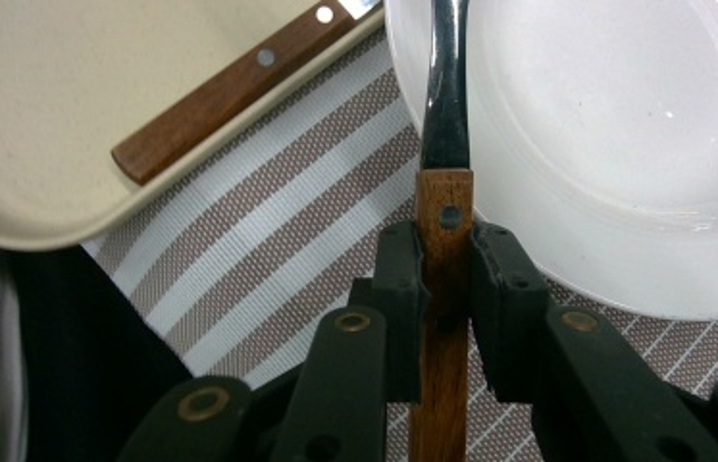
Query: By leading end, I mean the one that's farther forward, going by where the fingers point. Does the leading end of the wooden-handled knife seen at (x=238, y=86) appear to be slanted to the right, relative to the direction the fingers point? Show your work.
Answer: Ends: right (x=347, y=8); left (x=123, y=171)
Axis, left to right (right, down, forward): [0.75, -0.65, 0.10]
Fingers: [0.10, -0.31, 0.95]
Result: Yes
